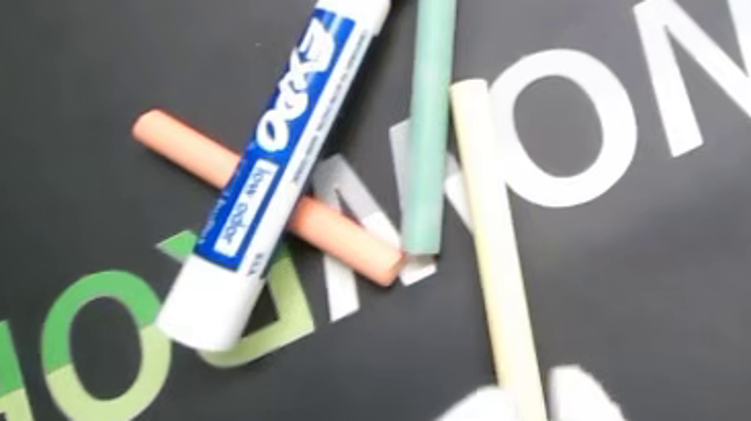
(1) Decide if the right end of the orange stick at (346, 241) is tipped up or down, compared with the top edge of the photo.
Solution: down
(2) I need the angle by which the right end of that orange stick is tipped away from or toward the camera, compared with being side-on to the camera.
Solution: toward the camera by 14°
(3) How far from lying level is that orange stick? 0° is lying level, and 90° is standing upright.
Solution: 2°
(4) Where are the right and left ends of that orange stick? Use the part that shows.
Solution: (399, 275) and (292, 208)
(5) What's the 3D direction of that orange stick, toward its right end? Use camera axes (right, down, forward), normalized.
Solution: x=0.82, y=0.52, z=-0.24
